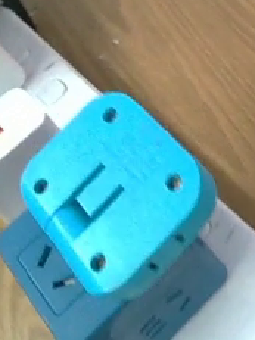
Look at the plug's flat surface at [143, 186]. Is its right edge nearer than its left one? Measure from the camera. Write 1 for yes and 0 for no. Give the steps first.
Normal (right, down, forward): x=-0.43, y=-0.33, z=-0.84
Result: 1
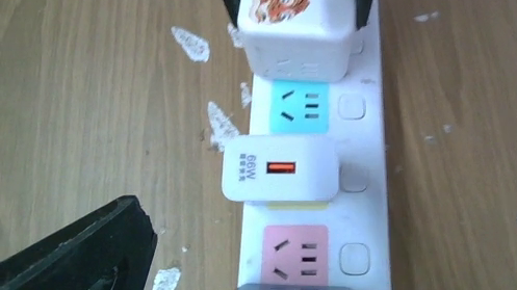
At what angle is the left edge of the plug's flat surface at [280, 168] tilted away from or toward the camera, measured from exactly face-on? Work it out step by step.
Normal (right, down, forward): x=-0.12, y=-0.20, z=-0.97
Result: 4 degrees away
